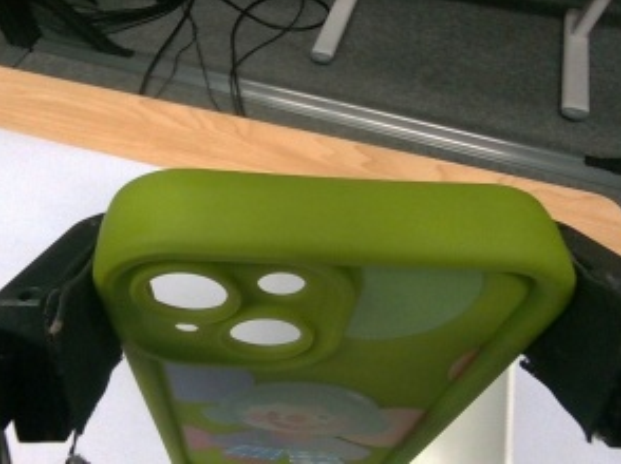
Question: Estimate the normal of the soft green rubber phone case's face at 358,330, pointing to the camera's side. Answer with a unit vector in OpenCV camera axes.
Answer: x=0.04, y=0.75, z=-0.67

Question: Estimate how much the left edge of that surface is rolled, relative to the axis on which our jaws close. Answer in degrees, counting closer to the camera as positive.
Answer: -1

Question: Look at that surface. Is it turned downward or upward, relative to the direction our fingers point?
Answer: Down

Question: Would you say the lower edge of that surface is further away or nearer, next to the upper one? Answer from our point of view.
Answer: Further away

